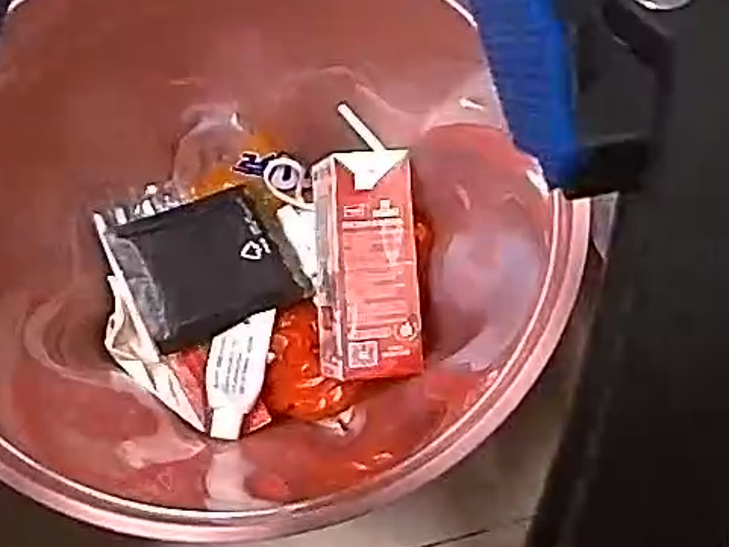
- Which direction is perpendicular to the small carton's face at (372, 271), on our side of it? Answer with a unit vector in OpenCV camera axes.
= (0.19, -0.03, -0.98)
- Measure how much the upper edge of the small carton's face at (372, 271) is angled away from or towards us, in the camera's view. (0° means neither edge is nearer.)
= Away by 2°.
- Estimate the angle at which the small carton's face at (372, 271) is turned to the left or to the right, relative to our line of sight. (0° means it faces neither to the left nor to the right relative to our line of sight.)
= Right by 11°.
